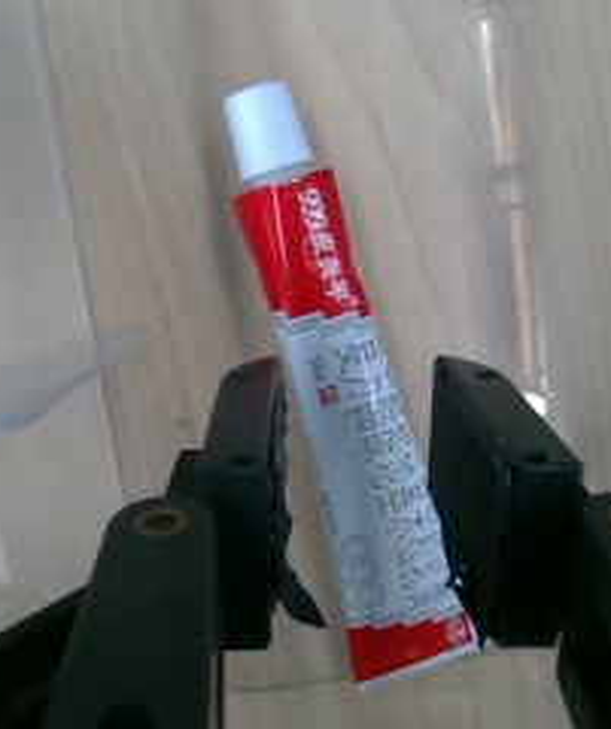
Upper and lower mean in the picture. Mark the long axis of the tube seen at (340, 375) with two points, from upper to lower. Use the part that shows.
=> (261, 84) and (421, 674)
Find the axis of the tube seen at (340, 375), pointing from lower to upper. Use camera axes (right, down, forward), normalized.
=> (-0.27, -0.93, -0.25)
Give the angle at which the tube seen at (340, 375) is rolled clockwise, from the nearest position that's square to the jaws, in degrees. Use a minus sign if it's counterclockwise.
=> -16
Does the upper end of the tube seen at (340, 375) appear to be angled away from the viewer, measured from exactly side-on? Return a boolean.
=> false
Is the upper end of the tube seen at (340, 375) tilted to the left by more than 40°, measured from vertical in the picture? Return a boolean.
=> false
